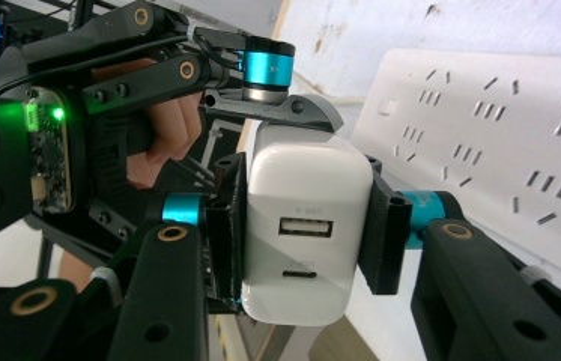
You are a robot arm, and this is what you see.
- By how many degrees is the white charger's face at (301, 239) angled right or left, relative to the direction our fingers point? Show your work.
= Normal (right, down, forward): (0.06, 0.32, -0.95)
Fingers: (-0.06, -0.31, 0.95)
Result: 0°
